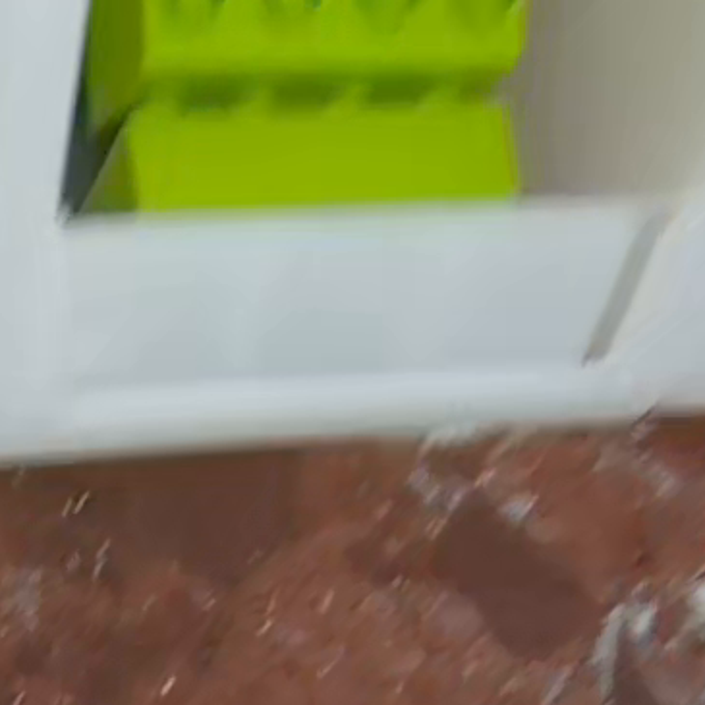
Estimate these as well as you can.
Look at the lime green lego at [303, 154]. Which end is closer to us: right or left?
Left
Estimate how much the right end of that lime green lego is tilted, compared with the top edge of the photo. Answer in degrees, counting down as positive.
-2
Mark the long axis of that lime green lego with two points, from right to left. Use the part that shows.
[531, 146] and [95, 161]
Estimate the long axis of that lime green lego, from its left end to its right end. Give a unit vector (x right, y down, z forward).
(0.85, 0.05, 0.53)
